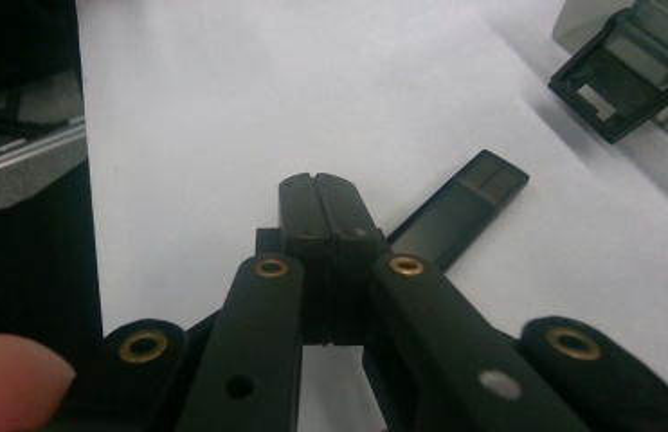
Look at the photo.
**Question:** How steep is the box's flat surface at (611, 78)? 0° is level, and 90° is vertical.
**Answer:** 63 degrees

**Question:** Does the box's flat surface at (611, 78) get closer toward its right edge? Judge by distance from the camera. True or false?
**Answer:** true

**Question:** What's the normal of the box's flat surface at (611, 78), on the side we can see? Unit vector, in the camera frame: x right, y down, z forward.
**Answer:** x=-0.84, y=0.16, z=-0.52

